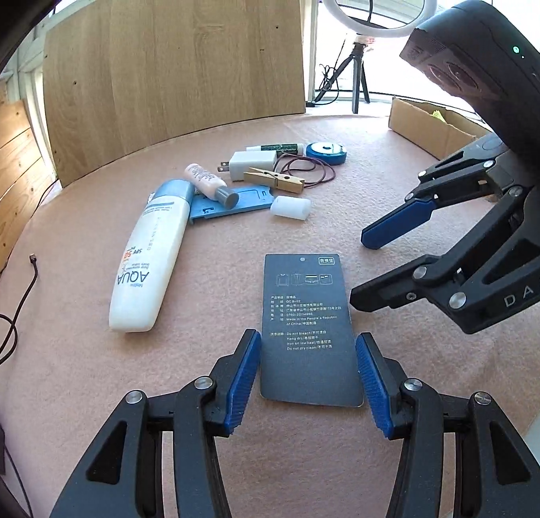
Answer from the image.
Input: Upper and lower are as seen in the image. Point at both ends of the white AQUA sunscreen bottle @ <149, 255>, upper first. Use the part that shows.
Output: <181, 178> and <128, 335>
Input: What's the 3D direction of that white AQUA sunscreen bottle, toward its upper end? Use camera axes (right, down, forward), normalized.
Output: [-0.02, -0.77, 0.63]
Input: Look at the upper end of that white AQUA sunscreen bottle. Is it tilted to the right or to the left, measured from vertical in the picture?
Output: to the right
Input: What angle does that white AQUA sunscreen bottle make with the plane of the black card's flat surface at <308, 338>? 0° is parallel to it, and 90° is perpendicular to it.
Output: 1 degree
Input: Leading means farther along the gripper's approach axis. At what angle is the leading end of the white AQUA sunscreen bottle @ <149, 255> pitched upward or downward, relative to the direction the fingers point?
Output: 39 degrees upward
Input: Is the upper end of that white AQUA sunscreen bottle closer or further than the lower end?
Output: further
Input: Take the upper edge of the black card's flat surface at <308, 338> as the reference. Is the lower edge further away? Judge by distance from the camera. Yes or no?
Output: no
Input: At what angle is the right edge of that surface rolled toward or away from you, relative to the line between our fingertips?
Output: 1 degree away from me
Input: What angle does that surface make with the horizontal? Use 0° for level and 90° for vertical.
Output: 2 degrees
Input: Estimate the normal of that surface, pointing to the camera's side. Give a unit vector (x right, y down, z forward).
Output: [-0.09, -0.65, -0.76]
